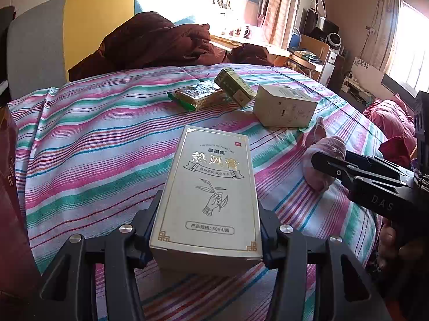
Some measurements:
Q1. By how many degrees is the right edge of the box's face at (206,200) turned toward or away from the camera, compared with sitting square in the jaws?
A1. away by 7°

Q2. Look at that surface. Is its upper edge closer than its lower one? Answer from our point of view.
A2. no

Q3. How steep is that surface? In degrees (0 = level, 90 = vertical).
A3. 1°

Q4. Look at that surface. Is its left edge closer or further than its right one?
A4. closer

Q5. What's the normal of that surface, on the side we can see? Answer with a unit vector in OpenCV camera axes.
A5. (0.17, -0.71, -0.69)

